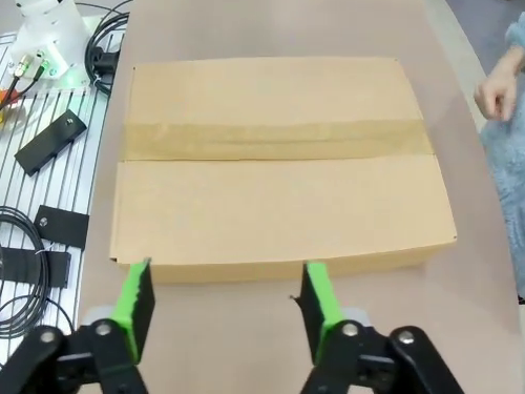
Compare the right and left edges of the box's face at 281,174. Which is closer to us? the left edge
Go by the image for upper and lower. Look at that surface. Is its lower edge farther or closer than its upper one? closer
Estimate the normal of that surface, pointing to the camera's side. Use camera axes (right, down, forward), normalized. (0.08, -0.41, -0.91)
